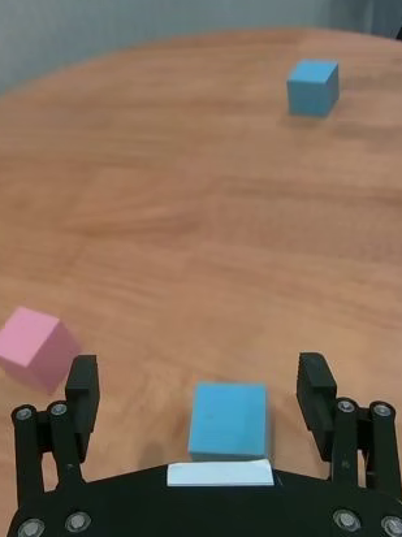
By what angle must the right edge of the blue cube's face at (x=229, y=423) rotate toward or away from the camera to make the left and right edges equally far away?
turn it 10 deg away from the camera
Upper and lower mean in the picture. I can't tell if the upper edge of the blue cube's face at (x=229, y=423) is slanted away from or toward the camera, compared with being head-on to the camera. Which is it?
away
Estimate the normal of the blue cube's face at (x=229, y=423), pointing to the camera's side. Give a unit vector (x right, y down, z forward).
x=-0.19, y=-0.67, z=-0.72
